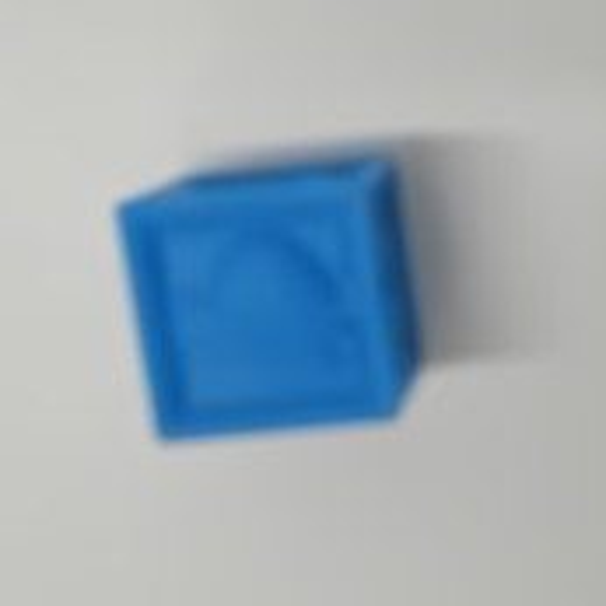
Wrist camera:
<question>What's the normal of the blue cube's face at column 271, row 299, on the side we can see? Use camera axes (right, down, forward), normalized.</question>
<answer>x=-0.16, y=0.17, z=-0.97</answer>
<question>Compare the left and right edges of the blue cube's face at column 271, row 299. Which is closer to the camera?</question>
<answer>The right edge</answer>
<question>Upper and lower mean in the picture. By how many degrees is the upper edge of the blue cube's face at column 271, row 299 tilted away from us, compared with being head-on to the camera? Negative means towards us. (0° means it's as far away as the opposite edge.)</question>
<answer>-10</answer>
